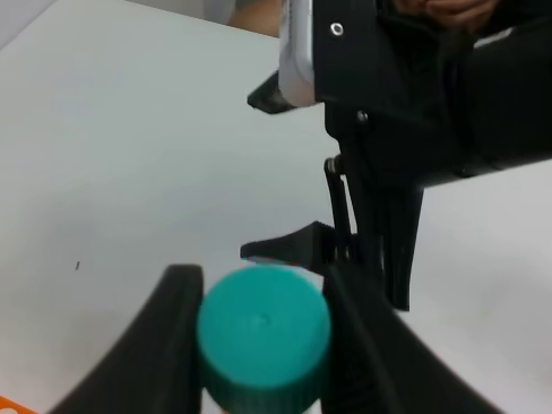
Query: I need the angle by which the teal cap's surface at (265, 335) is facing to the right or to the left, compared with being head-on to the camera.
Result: Right by 2°
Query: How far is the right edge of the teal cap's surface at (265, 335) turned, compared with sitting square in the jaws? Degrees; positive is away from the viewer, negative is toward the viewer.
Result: 1
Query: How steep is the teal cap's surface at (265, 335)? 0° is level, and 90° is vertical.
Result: 2°
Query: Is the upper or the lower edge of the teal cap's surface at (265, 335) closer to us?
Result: Lower
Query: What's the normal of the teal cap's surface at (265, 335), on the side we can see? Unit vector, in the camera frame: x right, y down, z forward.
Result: x=0.04, y=-0.68, z=-0.73
